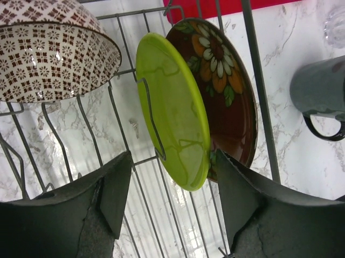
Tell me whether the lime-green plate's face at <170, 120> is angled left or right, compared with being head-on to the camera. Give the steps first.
Normal (right, down, forward): x=-0.89, y=0.29, z=-0.34
Result: Left.
